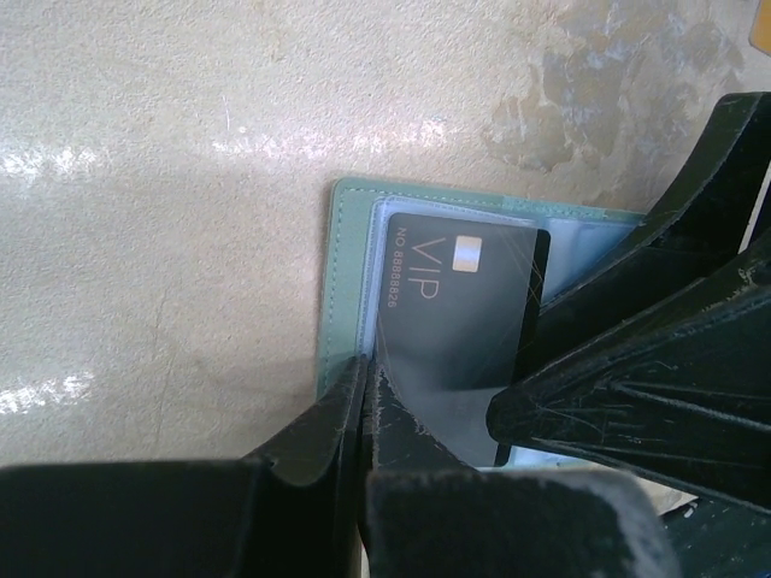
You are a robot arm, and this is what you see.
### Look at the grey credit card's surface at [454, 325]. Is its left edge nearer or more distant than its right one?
Nearer

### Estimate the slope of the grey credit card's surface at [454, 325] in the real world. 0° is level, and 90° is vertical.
8 degrees

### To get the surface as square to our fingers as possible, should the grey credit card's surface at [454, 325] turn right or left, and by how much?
Turn it left by 14 degrees

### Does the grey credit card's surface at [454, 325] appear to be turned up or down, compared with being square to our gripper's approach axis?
Up

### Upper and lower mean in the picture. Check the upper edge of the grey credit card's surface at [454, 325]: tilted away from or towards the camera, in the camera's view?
Towards

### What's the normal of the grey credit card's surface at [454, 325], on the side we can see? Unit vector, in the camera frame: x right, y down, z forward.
x=0.20, y=0.22, z=-0.95

